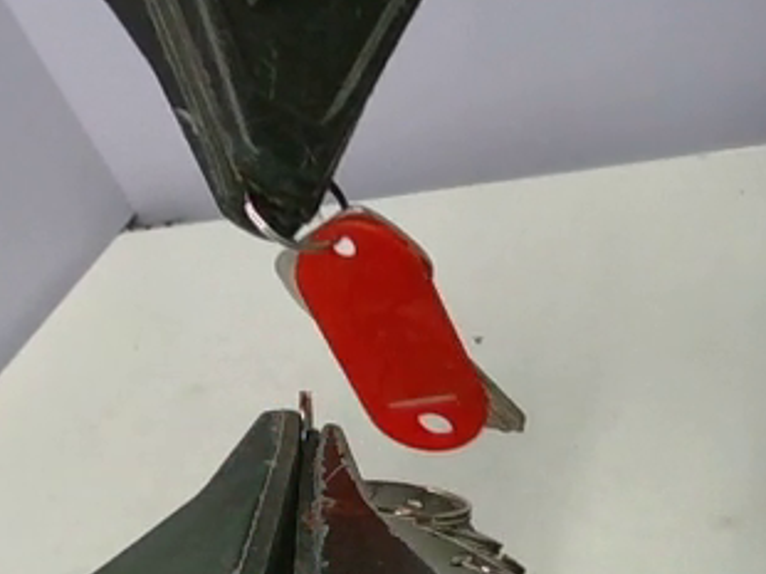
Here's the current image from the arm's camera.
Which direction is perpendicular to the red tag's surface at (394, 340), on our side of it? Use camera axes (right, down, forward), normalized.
(-0.07, 0.48, -0.87)
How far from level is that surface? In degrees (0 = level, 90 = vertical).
83 deg
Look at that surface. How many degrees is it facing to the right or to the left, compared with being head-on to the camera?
to the left by 4 deg
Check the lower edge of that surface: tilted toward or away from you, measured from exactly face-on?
away from me
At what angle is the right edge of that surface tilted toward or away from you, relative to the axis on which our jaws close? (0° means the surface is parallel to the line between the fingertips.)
toward me by 6 deg
